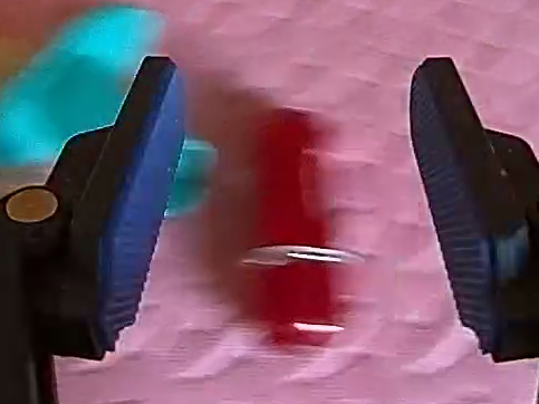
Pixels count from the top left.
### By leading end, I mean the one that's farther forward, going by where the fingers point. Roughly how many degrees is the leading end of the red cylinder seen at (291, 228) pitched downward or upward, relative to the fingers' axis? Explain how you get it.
Ends: upper (286, 108); lower (297, 346)
Axis, lower to upper (right, down, forward): (-0.02, -0.92, 0.39)
Fingers: (0.03, -0.65, 0.76)
Result: 27 degrees up

